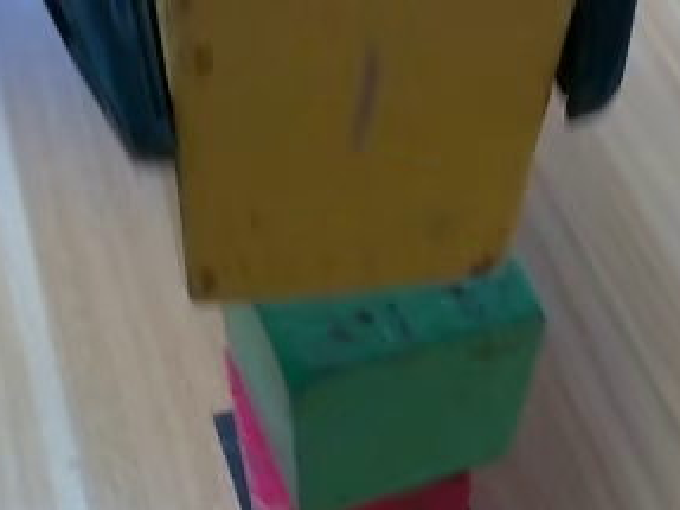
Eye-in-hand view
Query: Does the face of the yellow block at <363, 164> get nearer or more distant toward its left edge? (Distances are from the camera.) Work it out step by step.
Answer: Normal (right, down, forward): [0.24, 0.54, -0.80]
Result: nearer
